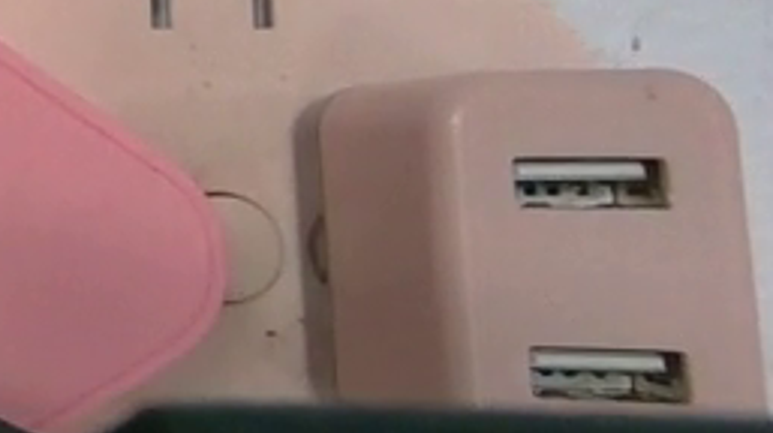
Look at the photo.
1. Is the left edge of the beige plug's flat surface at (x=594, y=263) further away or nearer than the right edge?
nearer
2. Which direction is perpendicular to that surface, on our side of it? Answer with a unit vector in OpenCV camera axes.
(0.38, -0.01, -0.93)
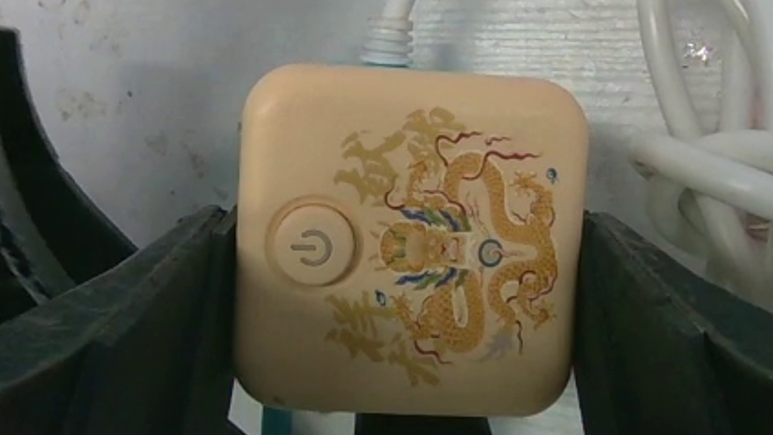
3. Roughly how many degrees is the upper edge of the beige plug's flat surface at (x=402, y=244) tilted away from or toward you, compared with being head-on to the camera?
7 degrees toward
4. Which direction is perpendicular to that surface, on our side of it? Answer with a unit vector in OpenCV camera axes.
(-0.01, 0.09, -1.00)
